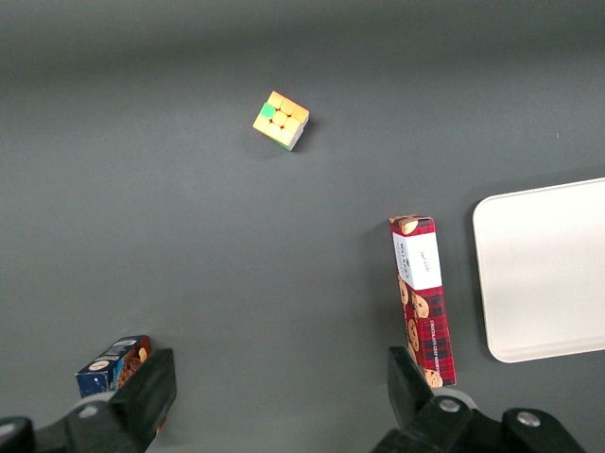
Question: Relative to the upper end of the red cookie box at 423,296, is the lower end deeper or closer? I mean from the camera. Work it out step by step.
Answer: Ends: lower 434,386; upper 412,214
Axis, upper to lower (right, down, forward): [0.16, 0.98, 0.08]
Result: Deeper.

